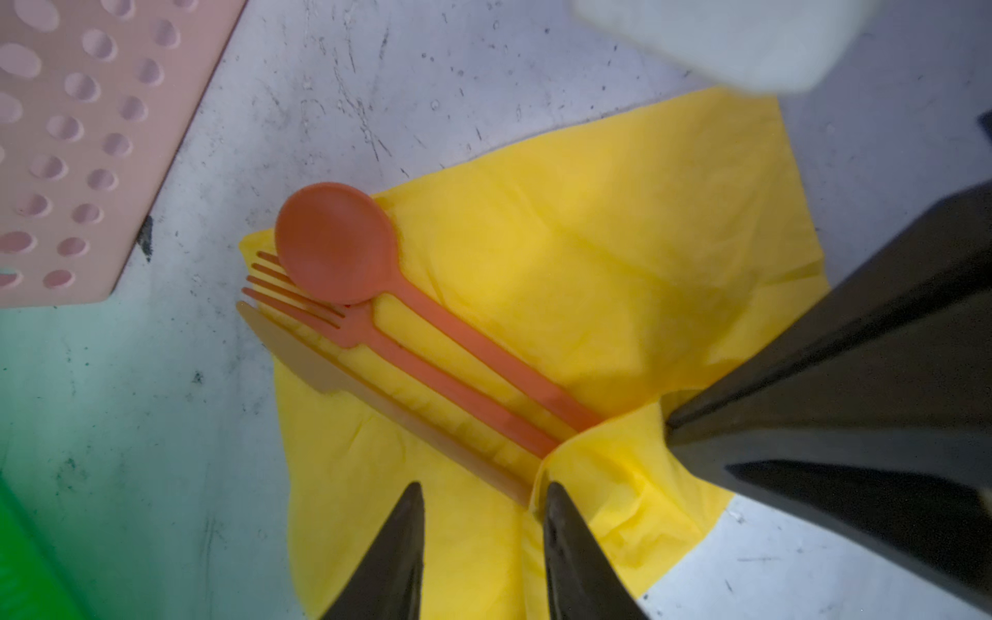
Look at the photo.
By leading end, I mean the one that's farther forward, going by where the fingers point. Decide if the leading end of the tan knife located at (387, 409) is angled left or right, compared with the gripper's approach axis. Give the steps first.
Ends: left (228, 313); right (531, 496)
Axis, right to left (right, down, forward): x=-0.89, y=-0.43, z=0.15
Fingers: x=-0.03, y=-0.46, z=0.89
Result: Left
